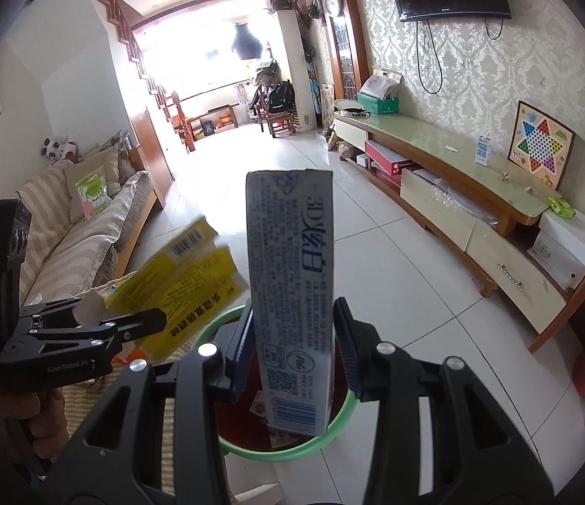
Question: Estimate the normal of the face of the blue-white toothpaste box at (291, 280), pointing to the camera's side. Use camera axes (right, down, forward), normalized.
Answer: x=-0.27, y=0.21, z=-0.94

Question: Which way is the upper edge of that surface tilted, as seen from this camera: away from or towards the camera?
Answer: Towards

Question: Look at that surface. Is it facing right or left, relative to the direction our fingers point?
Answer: Left

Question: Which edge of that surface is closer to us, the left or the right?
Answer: Right

